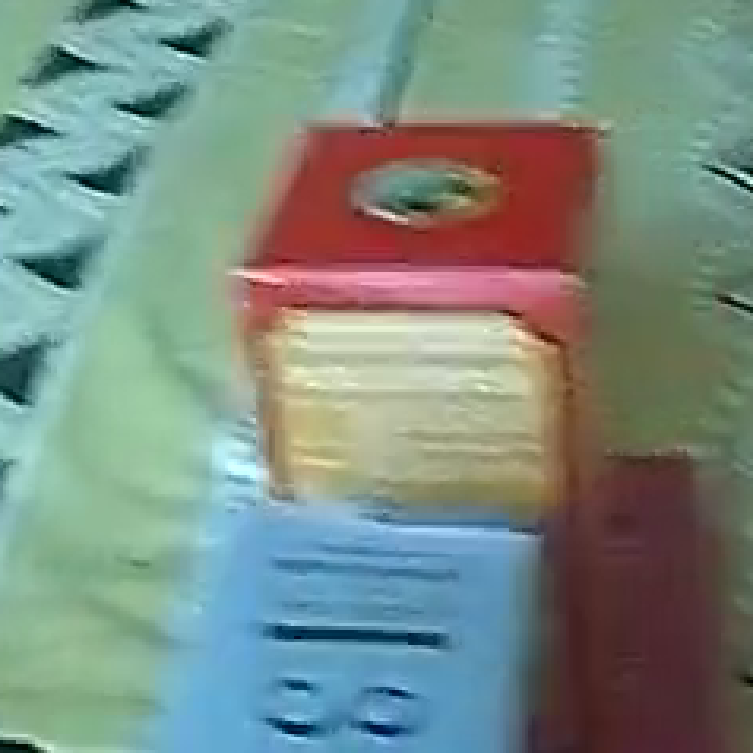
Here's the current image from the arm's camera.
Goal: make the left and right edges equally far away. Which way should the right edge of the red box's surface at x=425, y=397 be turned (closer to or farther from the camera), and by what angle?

Turn it 8 degrees farther from the camera.

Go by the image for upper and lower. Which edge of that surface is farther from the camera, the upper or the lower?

Lower.

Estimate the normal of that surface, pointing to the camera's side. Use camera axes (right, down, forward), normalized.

(-0.15, 0.53, -0.84)

